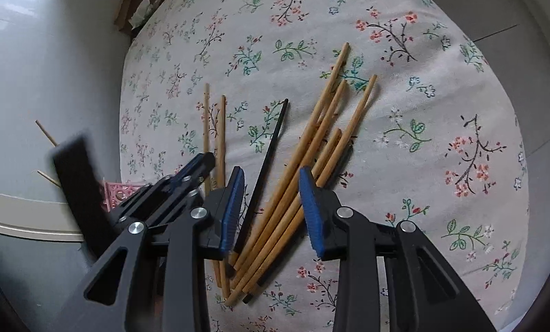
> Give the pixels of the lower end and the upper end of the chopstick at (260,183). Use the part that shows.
(232,265) and (287,98)
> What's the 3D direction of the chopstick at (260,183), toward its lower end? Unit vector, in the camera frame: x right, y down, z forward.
[-0.30, 0.93, 0.20]
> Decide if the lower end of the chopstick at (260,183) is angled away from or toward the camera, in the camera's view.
Away from the camera
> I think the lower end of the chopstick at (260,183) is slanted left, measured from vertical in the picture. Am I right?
Yep
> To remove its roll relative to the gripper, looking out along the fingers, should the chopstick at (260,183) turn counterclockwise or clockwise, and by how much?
Turn it counterclockwise by 18 degrees
